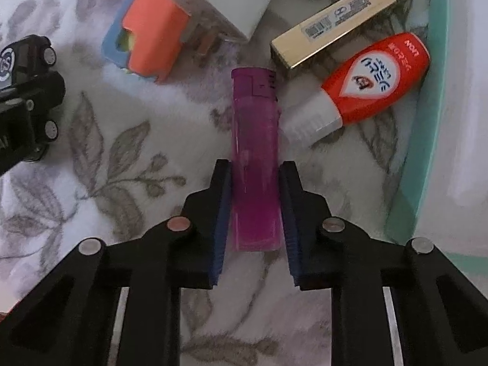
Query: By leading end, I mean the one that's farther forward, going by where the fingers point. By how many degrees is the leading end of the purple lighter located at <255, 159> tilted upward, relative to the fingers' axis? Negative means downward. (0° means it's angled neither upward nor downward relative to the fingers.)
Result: 60
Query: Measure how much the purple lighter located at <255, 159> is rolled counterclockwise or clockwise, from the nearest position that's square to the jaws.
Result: CCW by 1°
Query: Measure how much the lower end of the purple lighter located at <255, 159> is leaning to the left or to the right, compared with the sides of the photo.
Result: right by 1°
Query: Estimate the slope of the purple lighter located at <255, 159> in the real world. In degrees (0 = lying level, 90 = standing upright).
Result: 2°
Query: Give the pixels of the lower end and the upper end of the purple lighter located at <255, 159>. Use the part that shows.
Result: <256, 250> and <253, 67>
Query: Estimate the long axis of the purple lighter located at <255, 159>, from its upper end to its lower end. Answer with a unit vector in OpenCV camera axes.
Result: x=0.01, y=1.00, z=0.05
